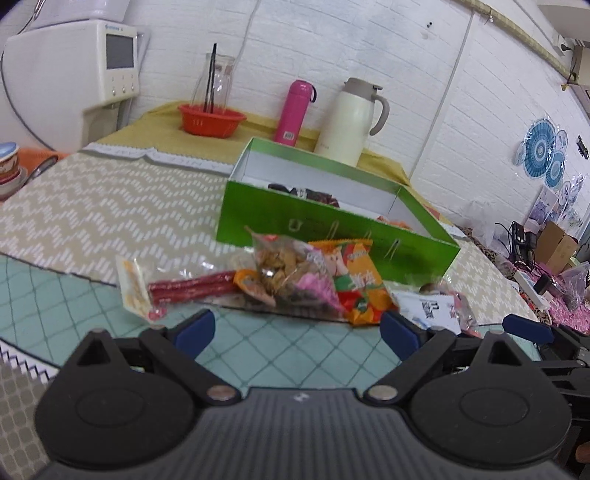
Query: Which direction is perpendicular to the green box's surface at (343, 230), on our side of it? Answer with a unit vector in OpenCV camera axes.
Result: x=0.03, y=0.54, z=-0.84
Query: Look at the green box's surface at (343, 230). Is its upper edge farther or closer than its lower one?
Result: Closer.
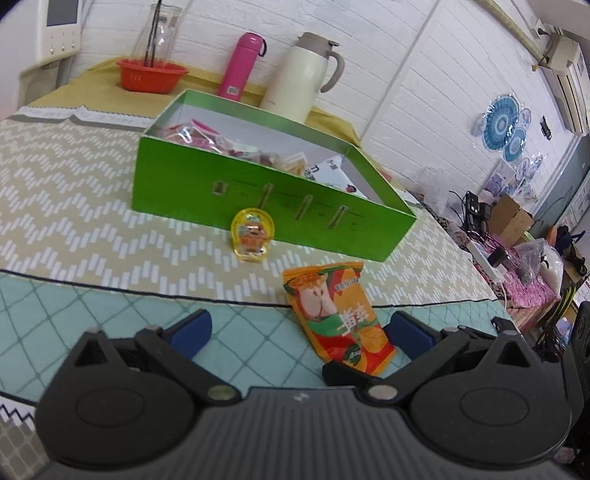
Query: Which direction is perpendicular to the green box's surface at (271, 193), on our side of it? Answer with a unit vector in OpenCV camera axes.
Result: x=0.18, y=0.66, z=-0.73
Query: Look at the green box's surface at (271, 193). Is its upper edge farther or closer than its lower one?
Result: Closer.
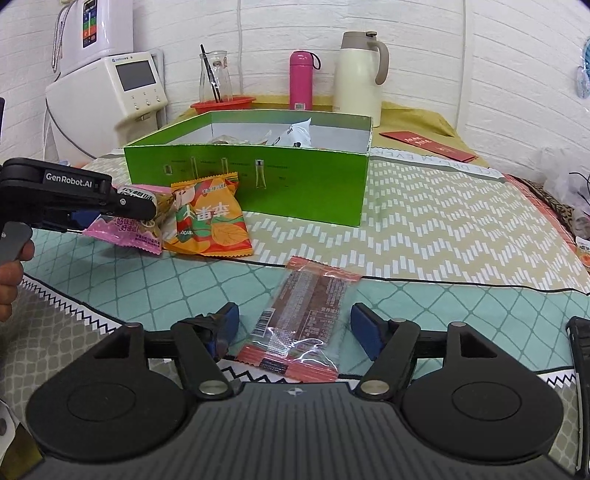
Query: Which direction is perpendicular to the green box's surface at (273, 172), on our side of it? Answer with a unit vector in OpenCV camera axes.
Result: x=-0.28, y=0.57, z=-0.77
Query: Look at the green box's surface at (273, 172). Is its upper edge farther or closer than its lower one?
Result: Closer.
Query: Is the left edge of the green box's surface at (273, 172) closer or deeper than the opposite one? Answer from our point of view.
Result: Deeper.
